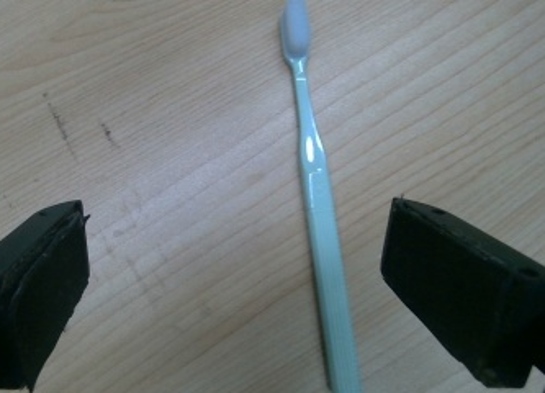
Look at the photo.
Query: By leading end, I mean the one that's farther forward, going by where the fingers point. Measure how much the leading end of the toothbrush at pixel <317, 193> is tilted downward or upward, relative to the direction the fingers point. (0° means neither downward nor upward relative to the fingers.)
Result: up by 66 deg
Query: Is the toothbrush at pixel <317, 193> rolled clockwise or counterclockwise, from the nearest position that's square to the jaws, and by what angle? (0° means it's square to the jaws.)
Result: CCW by 7 deg
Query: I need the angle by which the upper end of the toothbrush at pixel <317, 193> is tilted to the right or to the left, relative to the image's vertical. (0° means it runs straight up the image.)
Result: left by 9 deg
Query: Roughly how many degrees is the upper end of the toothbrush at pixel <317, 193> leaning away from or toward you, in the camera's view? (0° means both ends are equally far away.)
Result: away by 6 deg
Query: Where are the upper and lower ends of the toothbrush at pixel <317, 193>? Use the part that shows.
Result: <286, 1> and <347, 392>
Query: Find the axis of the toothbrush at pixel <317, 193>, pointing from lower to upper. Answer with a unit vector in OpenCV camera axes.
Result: [-0.14, -0.99, 0.10]
